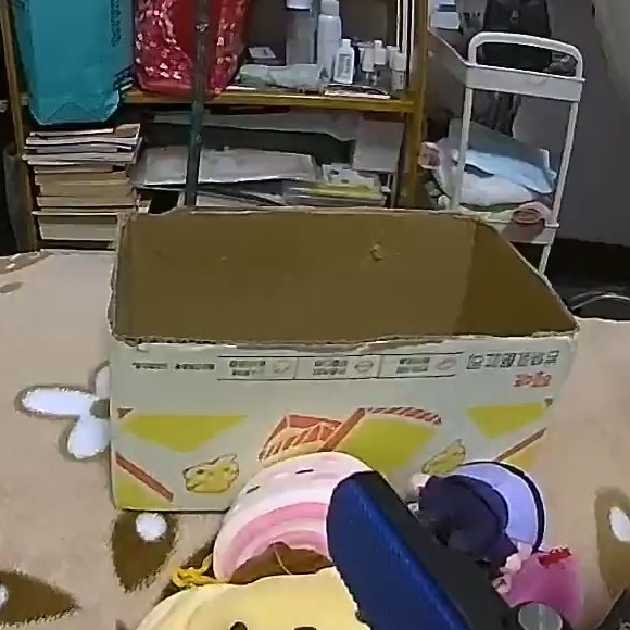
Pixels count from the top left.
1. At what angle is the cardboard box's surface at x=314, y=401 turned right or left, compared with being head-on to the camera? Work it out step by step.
Normal (right, down, forward): [0.22, 0.54, -0.81]
Result: Right by 15°
